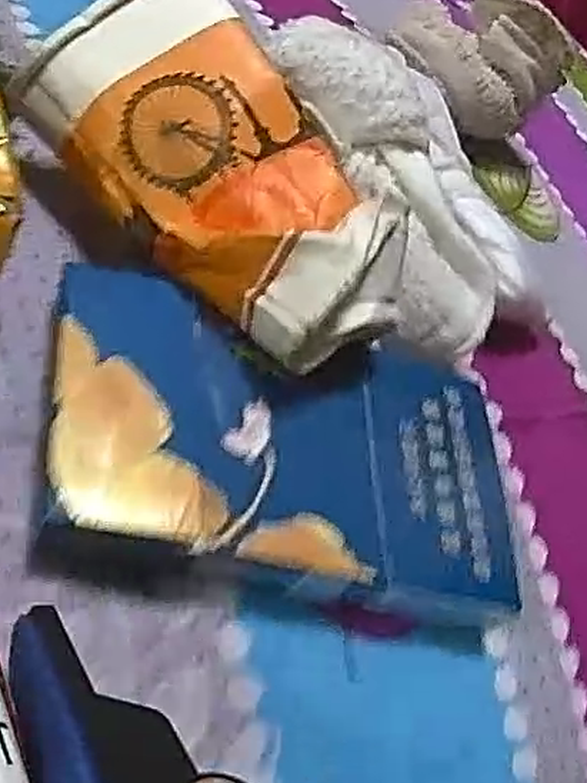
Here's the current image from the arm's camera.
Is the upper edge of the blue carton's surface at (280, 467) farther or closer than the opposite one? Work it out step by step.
Normal (right, down, forward): (0.50, -0.53, -0.68)
Result: farther

